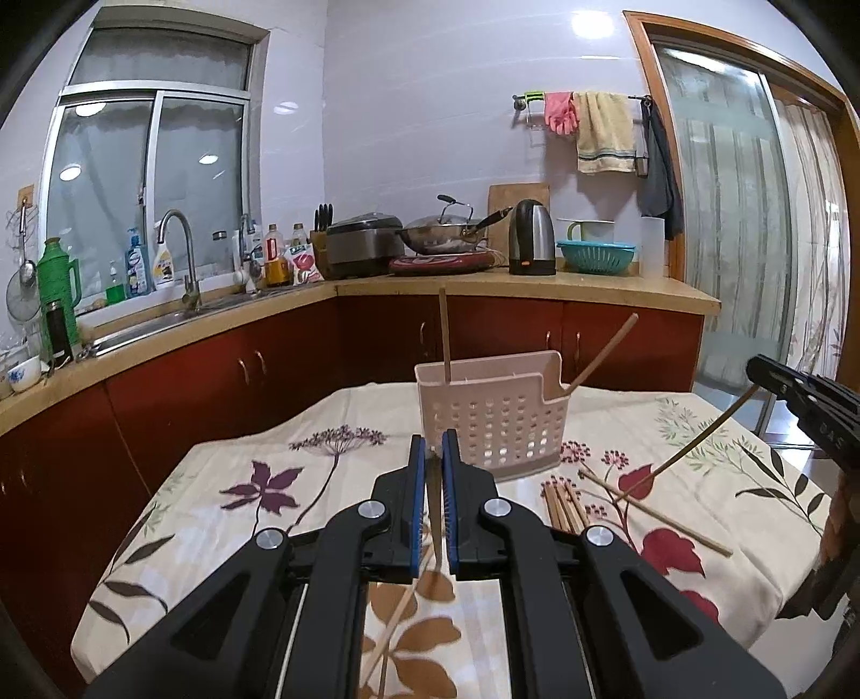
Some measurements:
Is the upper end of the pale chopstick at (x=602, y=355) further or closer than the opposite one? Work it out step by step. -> Ends: upper (x=637, y=314); lower (x=564, y=395)
Axis, lower to upper (right, down, forward): (0.45, -0.71, -0.54)
Result: Closer.
